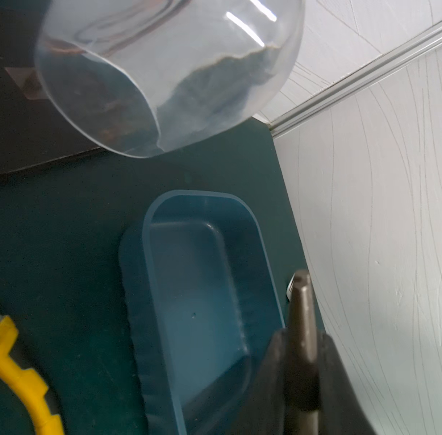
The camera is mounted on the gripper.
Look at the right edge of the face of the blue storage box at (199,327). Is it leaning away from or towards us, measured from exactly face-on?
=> away
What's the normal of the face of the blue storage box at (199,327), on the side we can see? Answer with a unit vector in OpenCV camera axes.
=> (0.64, -0.30, -0.71)
